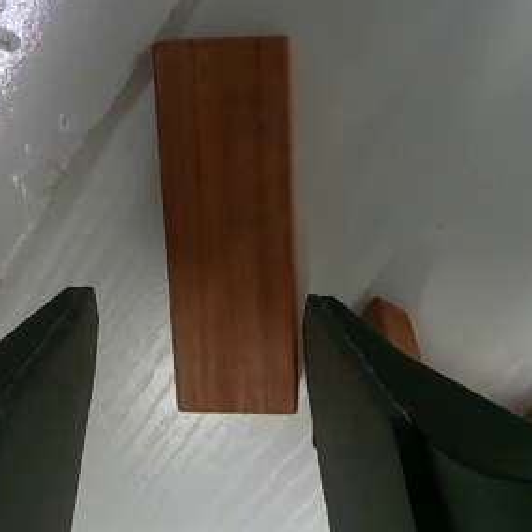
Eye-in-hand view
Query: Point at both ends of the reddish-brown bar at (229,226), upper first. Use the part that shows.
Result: (222,37) and (236,417)
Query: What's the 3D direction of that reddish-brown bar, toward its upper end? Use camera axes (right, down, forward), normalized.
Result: [-0.02, -0.96, -0.28]
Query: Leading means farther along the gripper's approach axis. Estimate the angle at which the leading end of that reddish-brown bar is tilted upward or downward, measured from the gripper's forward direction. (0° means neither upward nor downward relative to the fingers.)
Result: 53 deg up
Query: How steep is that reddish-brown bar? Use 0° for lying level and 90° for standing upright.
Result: 3 deg
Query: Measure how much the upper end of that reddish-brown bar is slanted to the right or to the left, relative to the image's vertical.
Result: 2 deg left
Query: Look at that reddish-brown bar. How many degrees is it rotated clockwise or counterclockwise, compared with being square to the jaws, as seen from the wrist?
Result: 3 deg CCW
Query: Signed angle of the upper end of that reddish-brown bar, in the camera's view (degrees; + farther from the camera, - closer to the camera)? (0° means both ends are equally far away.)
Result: -14
